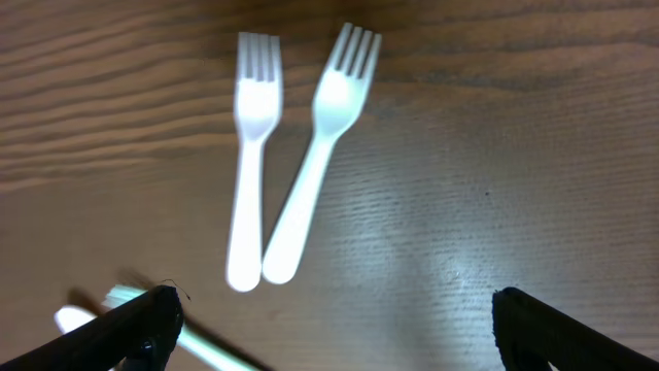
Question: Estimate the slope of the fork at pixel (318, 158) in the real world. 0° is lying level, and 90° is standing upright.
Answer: 1°.

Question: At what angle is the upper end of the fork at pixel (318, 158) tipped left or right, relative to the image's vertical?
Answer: 21° right.

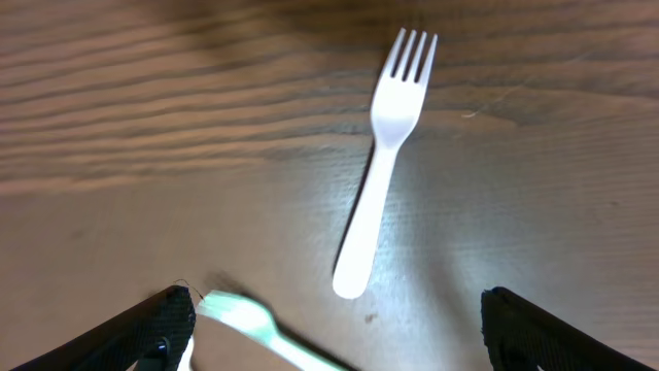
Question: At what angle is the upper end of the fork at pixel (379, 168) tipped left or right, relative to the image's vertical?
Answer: 14° right.

